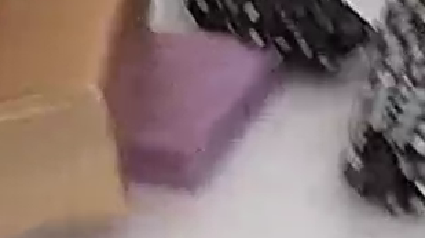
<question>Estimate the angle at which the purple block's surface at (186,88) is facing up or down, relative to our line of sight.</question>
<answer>up by 54 degrees</answer>
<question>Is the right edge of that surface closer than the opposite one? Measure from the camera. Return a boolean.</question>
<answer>true</answer>
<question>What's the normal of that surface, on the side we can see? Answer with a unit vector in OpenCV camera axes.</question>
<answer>(-0.10, -0.78, -0.61)</answer>
